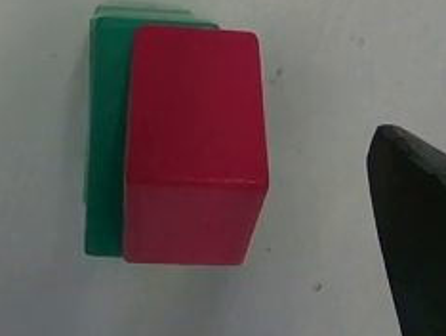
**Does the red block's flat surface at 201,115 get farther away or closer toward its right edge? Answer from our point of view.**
Farther away

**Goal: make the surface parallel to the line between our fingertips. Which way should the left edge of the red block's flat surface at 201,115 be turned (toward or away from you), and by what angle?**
Turn it away from me by 7°

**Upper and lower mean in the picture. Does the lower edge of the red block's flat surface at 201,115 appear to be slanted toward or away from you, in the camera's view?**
Toward

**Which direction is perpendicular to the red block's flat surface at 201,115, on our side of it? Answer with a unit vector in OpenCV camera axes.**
x=0.16, y=-0.49, z=-0.86

